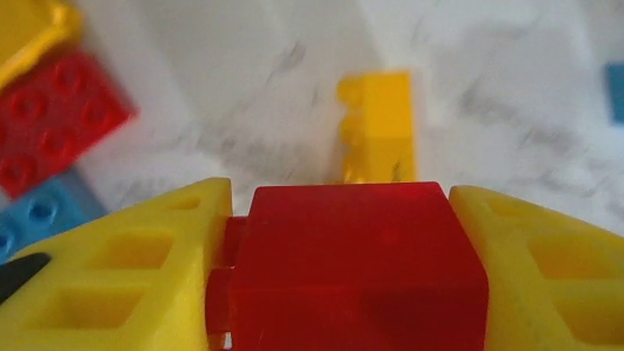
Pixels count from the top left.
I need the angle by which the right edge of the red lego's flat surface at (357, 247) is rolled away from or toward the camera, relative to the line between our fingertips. 1 degree away from the camera
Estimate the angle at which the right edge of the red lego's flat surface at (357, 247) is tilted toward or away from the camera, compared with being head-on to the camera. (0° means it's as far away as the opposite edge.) 4 degrees away from the camera
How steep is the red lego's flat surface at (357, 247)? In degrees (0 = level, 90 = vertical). 72 degrees
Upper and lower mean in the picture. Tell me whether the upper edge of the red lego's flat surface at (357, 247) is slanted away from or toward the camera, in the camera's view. away from the camera
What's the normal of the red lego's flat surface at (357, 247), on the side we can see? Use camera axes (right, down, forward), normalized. (0.00, -0.86, -0.51)
